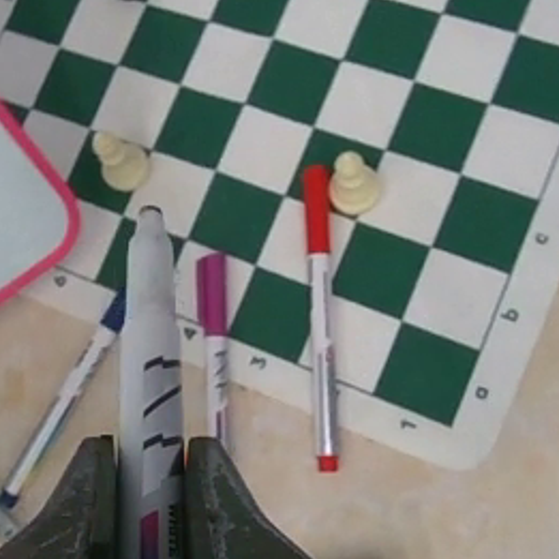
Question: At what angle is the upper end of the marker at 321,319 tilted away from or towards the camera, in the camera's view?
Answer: Away by 9 degrees

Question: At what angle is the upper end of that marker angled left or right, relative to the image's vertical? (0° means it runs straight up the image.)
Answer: Left by 2 degrees

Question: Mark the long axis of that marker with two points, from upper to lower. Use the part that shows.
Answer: 315,165 and 327,472

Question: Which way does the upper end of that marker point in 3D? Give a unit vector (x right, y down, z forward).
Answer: x=-0.03, y=-0.98, z=0.20

